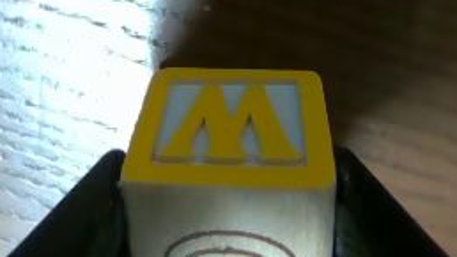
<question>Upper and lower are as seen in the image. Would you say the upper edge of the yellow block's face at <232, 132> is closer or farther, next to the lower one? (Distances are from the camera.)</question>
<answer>farther</answer>
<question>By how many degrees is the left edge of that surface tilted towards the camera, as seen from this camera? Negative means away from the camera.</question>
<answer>-1</answer>
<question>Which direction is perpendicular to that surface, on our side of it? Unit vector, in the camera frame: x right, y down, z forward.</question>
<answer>(-0.01, -0.71, -0.70)</answer>
